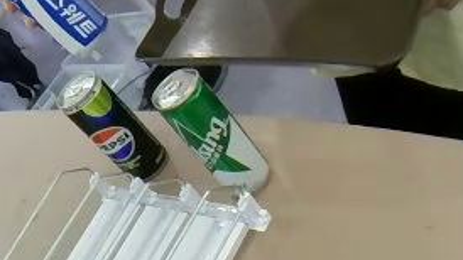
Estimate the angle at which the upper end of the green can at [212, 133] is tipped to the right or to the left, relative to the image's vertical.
40 deg left
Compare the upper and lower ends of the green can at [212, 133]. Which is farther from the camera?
Lower
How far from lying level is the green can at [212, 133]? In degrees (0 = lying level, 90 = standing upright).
79 deg
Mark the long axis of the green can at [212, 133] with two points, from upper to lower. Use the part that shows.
[165, 79] and [257, 190]
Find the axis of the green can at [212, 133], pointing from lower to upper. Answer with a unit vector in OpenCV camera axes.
[-0.56, -0.70, -0.44]
